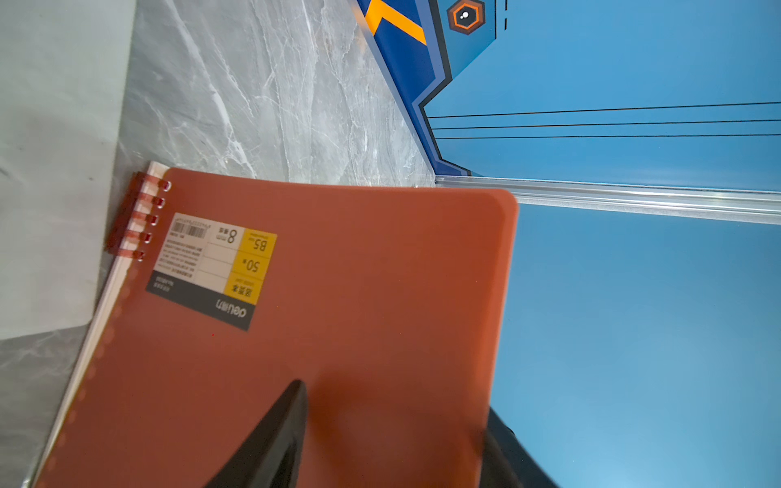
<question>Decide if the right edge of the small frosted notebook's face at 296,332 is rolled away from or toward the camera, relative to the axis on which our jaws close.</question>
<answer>Toward</answer>
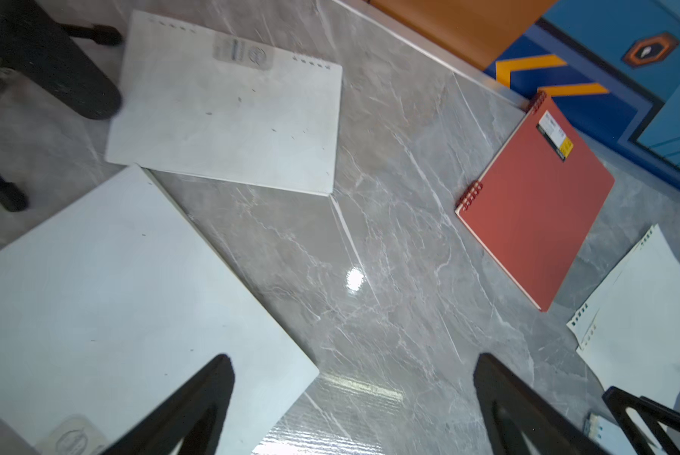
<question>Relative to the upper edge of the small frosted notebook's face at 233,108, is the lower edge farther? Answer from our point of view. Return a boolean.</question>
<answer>False</answer>
